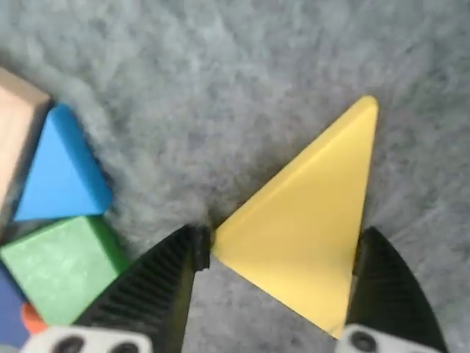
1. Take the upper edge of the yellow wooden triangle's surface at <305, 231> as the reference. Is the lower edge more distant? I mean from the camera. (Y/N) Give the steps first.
Normal (right, down, forward): (-0.02, 0.46, -0.89)
Result: Y
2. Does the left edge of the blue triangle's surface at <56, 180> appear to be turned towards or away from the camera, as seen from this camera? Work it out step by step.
Normal (right, down, forward): (-0.10, 0.45, -0.89)
Result: away from the camera
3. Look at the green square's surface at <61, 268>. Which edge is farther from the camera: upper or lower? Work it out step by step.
Normal (right, down, forward): (-0.03, 0.41, -0.91)
Result: the lower edge
